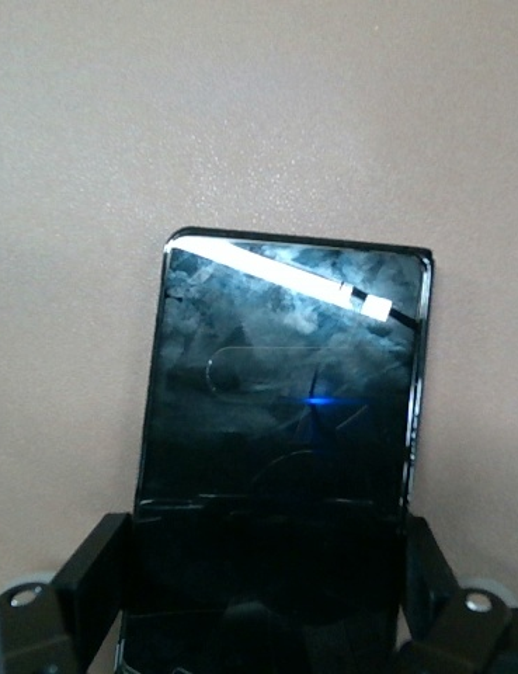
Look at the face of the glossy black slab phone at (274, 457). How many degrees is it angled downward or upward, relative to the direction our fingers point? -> upward by 9 degrees
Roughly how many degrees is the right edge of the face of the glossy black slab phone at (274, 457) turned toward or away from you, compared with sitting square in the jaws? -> toward me by 2 degrees
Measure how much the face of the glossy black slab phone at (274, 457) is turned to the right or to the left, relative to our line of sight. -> to the left by 5 degrees
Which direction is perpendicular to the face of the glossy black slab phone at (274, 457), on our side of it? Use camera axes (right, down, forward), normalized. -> (-0.11, -0.05, -0.99)
